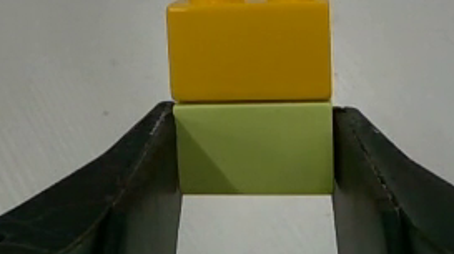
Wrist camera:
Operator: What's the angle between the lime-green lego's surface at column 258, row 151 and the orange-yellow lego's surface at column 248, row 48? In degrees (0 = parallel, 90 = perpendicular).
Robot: 2 degrees.
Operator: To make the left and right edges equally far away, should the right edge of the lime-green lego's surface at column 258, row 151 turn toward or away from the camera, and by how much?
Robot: Turn it 3 degrees away from the camera.
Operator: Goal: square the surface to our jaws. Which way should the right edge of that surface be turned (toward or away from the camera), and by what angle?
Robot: Turn it 2 degrees away from the camera.
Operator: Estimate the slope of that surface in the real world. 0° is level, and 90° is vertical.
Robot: 40 degrees.
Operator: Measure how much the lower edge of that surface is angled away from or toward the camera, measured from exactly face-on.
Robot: 23 degrees away from the camera.
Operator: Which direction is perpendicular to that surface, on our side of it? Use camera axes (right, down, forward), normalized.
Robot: [-0.10, 0.36, -0.93]
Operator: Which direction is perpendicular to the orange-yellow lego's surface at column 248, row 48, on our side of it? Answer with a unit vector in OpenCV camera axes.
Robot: [-0.12, 0.32, -0.94]
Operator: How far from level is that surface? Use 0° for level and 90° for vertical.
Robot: 38 degrees.
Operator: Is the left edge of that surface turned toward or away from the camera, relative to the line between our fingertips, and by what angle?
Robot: 4 degrees away from the camera.
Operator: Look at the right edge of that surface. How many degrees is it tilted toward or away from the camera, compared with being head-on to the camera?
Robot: 5 degrees toward the camera.
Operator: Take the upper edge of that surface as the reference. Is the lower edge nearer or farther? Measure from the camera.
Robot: Farther.
